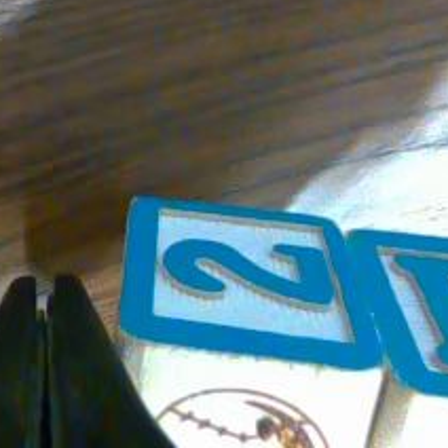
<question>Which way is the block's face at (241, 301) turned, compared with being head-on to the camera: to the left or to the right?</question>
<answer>To the right.</answer>
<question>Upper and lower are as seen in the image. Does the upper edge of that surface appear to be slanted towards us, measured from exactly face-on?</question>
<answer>No.</answer>
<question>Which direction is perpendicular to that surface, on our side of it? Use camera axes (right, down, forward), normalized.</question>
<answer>[0.17, -0.79, -0.58]</answer>
